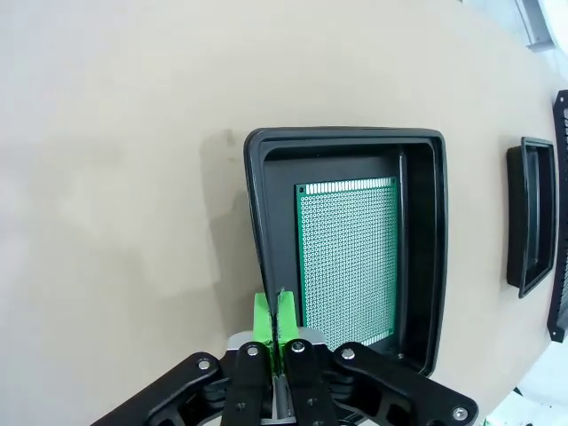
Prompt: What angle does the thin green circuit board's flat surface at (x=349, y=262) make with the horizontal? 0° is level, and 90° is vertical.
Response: 3°.

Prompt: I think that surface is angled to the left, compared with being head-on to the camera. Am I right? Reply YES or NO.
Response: NO

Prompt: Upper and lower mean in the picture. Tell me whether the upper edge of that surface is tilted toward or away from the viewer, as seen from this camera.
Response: Toward the viewer.

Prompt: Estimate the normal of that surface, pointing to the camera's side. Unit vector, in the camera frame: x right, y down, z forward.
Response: [0.44, 0.11, -0.89]

